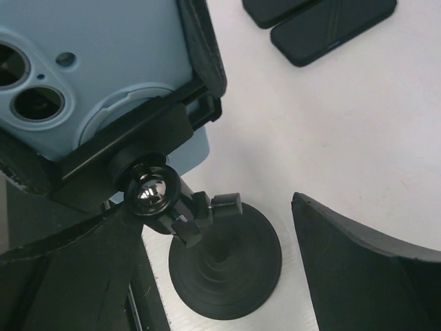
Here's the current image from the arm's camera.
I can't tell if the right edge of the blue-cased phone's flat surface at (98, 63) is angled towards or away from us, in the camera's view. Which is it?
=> away from us
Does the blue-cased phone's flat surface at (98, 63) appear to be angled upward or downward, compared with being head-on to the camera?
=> downward
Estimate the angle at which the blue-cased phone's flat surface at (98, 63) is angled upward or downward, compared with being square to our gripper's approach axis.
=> 5° downward
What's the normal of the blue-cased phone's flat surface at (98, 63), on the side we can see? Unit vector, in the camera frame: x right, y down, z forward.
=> x=0.57, y=0.66, z=-0.48
